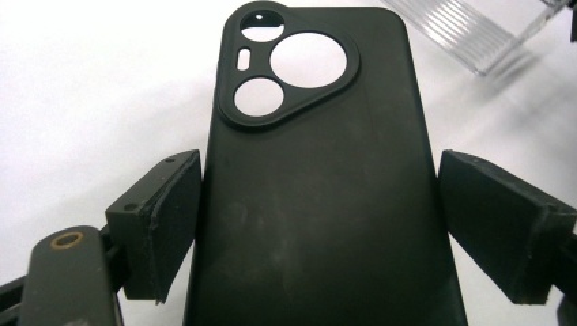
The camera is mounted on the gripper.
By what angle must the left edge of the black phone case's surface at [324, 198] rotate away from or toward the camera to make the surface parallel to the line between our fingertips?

turn it toward the camera by 3°

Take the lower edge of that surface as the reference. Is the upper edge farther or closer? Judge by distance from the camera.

farther

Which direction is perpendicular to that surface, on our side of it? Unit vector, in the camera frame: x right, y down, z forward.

(-0.05, -0.34, -0.94)

